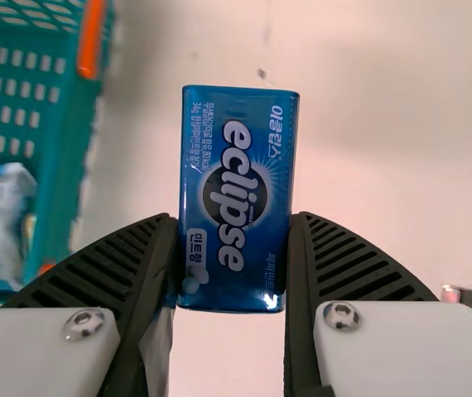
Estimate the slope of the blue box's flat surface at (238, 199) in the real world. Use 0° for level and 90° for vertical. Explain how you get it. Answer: Normal (right, down, forward): [-0.04, 0.11, -0.99]
Up: [0.00, -0.01, -1.00]
Result: 7°.
